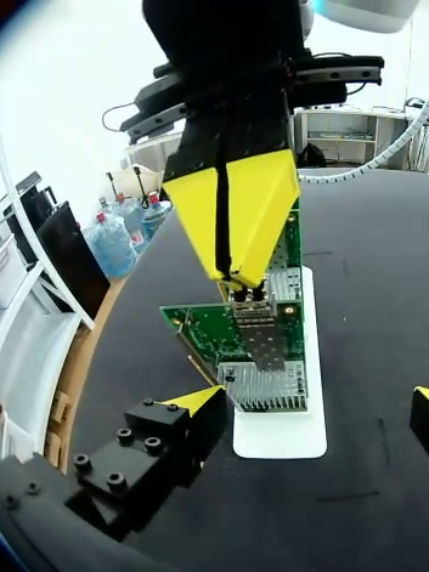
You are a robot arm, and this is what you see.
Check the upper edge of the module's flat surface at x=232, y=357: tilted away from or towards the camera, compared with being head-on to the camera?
Towards the camera

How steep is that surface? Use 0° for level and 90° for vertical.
83°

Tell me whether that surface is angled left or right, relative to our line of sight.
Left

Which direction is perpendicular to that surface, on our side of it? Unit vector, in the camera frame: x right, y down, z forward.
(-0.22, 0.62, -0.76)

